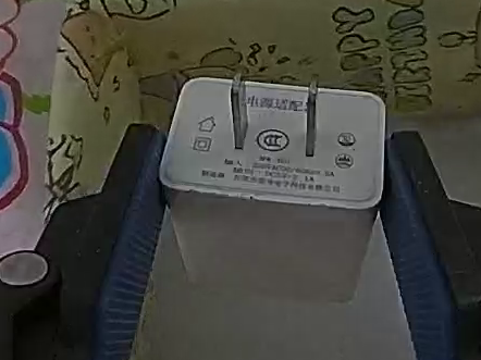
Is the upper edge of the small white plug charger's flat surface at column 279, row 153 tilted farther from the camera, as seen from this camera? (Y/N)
Y
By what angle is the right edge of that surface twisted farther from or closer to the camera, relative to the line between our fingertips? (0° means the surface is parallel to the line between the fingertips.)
0°
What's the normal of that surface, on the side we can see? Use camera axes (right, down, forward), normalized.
[-0.01, -0.50, -0.86]
